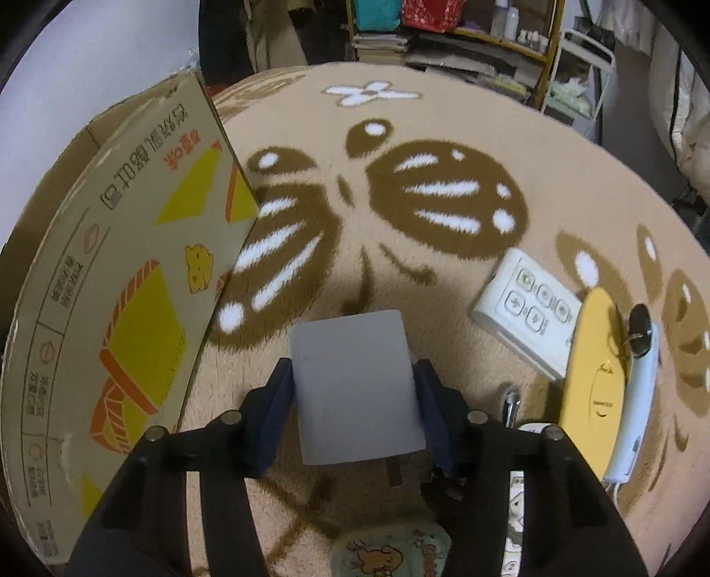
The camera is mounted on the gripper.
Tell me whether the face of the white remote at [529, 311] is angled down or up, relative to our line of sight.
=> up
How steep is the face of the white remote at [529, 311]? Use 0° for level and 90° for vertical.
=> 2°
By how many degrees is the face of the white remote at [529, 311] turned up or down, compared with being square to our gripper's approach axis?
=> up by 36°
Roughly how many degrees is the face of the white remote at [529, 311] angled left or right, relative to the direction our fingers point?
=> left by 4°
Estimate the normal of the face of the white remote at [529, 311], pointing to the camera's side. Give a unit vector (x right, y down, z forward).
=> [-0.06, -0.39, -0.92]
